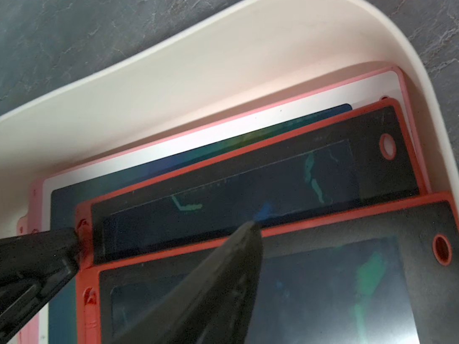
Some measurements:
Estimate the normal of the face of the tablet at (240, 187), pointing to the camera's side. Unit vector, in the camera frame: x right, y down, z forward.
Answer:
(-0.69, 0.07, -0.72)
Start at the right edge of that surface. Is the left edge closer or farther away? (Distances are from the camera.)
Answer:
farther away
